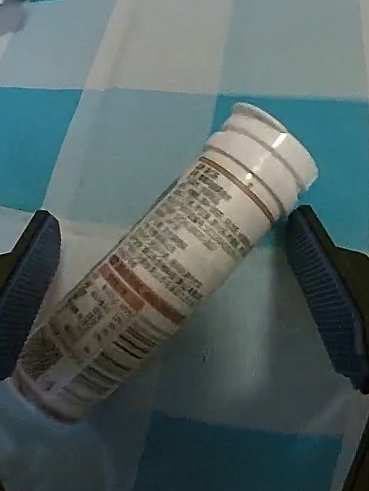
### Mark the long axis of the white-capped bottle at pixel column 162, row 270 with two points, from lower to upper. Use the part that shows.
column 33, row 405 and column 282, row 124

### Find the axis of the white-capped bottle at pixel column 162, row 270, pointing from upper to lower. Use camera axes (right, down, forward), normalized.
x=-0.64, y=0.77, z=-0.02

